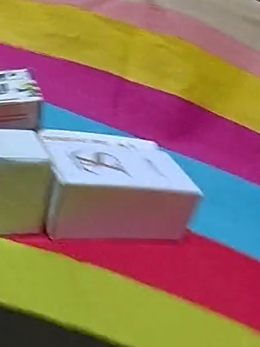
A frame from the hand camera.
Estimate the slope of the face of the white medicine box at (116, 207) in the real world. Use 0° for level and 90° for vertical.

89°

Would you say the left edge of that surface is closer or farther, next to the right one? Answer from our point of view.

closer

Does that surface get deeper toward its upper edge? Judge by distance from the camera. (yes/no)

no

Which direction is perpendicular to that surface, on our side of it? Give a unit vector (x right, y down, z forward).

[0.42, 0.51, -0.75]

